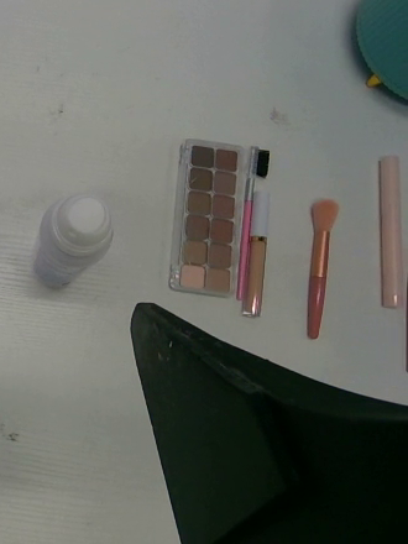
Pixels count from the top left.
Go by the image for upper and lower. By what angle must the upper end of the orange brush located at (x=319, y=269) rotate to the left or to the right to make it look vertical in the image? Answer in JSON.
{"turn": "left", "degrees": 6}
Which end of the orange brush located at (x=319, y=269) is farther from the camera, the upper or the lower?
Upper.
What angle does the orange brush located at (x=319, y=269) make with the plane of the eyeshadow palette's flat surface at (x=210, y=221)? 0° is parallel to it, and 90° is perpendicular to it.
0 degrees.
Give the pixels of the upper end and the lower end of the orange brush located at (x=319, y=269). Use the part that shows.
(x=326, y=199) and (x=311, y=338)
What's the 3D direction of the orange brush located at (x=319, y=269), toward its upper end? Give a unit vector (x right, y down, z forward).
x=0.14, y=-0.97, z=0.20
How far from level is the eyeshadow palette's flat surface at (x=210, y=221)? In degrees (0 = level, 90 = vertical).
0 degrees.
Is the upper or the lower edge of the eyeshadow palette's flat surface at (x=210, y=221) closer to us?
Lower.
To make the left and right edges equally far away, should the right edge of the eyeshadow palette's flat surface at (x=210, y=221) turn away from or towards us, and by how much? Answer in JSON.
{"turn": "towards", "degrees": 23}
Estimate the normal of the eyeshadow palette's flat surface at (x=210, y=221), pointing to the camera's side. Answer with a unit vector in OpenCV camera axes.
x=0.37, y=-0.15, z=-0.92
